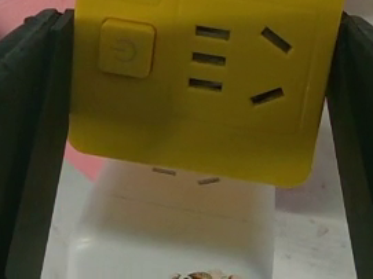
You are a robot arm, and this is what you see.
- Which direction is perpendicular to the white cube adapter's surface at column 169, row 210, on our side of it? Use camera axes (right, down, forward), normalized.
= [0.11, -0.80, -0.59]
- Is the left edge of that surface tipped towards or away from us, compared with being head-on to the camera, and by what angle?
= 8° towards us
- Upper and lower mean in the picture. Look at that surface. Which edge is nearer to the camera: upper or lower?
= the lower edge
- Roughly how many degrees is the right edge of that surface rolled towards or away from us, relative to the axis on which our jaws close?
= 7° away from us
